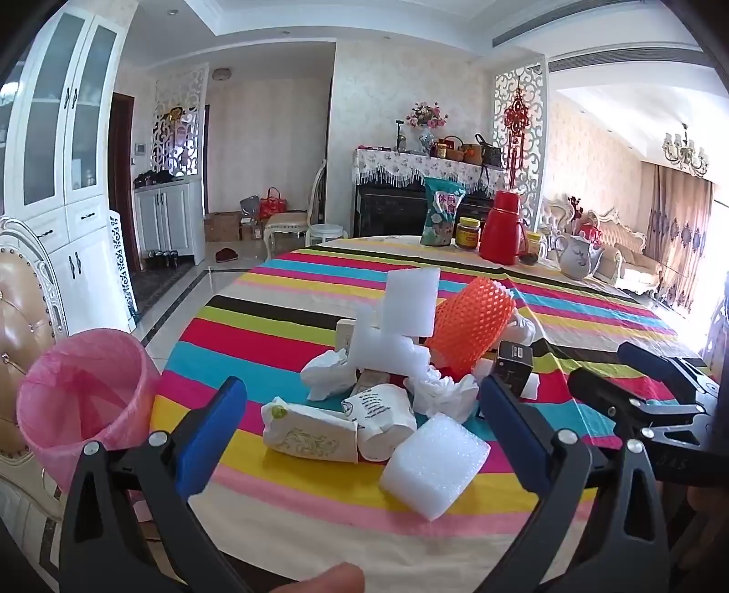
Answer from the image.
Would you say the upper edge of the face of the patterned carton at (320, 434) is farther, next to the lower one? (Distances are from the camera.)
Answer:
no
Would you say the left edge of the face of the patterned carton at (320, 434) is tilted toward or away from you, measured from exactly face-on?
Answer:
away from me
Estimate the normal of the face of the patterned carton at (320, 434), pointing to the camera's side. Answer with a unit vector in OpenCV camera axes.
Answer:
x=-0.21, y=0.17, z=-0.96
